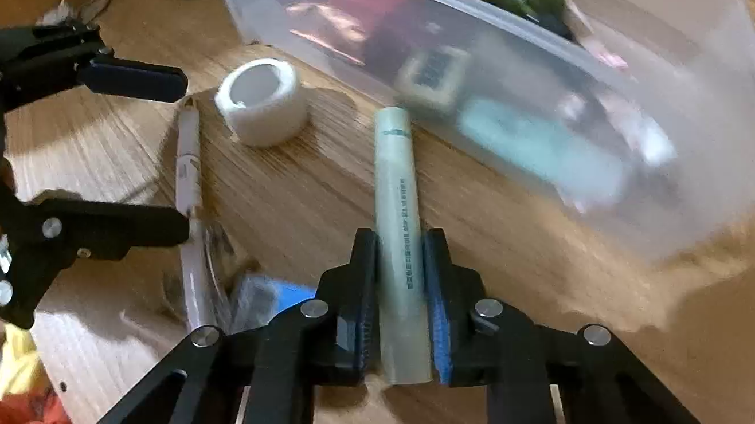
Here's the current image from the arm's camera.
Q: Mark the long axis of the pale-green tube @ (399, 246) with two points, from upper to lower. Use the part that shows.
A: (391, 107) and (407, 383)
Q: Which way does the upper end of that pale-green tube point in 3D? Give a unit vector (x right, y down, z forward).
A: [-0.03, -0.93, 0.36]
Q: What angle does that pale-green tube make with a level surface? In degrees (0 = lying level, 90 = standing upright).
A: 2°
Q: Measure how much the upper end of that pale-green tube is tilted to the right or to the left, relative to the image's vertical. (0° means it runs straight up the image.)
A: 3° left
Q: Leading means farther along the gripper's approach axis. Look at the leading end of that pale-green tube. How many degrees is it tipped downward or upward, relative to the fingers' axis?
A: 45° up
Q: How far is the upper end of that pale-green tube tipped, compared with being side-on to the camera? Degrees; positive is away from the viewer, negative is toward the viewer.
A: 18
